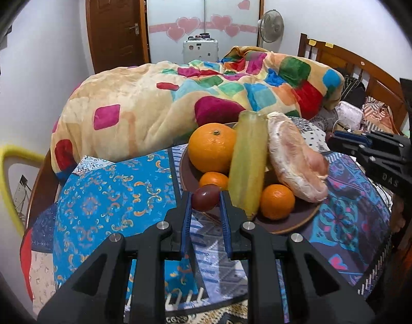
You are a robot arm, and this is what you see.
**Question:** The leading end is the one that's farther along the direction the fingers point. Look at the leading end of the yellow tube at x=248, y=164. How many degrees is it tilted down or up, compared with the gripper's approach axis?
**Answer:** Up by 58°

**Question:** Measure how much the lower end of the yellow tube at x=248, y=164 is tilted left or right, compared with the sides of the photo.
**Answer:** Left by 6°

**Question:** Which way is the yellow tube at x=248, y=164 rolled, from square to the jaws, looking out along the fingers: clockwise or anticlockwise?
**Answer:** Clockwise

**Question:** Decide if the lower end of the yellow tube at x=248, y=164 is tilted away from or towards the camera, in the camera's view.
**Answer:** Towards the camera

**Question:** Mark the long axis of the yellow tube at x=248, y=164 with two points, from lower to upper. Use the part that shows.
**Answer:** x=241, y=218 and x=252, y=110

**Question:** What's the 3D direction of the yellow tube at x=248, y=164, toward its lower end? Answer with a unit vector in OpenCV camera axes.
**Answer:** [-0.17, 0.95, -0.24]

